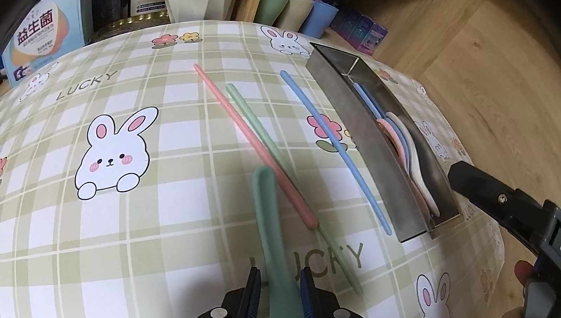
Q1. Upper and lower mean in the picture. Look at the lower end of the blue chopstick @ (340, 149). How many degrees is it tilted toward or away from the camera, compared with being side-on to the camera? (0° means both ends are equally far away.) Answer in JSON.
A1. {"direction": "toward", "degrees": 24}

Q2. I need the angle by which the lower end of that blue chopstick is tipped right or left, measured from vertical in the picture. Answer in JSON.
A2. {"direction": "right", "degrees": 34}

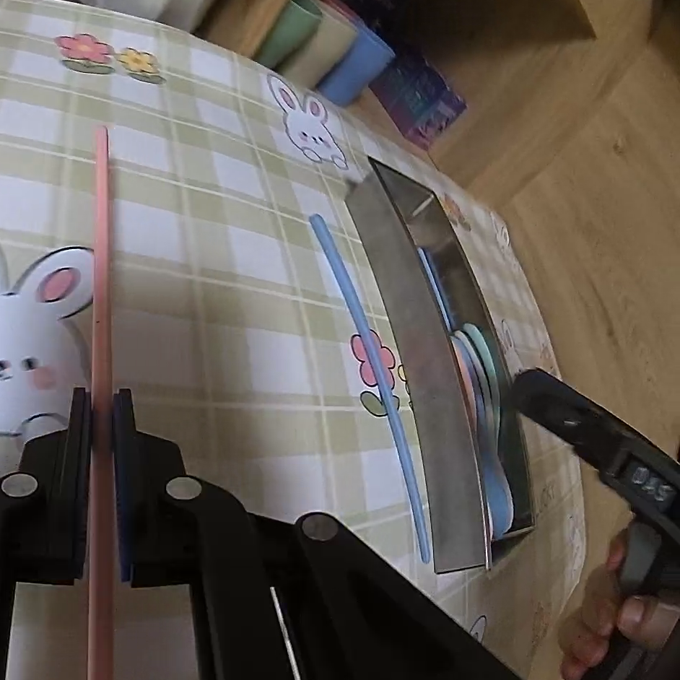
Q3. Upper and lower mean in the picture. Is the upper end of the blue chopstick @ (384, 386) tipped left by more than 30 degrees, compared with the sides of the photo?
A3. No.

